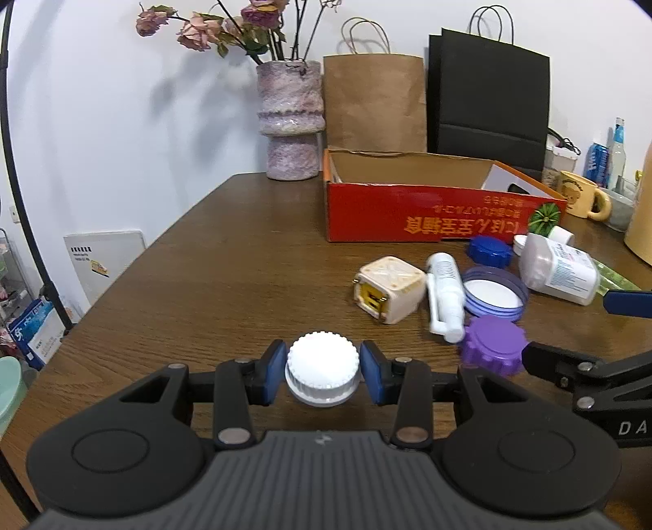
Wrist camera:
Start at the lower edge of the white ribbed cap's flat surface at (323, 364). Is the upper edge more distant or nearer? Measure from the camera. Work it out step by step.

Normal (right, down, forward): x=-0.06, y=-0.82, z=-0.58
Result: more distant

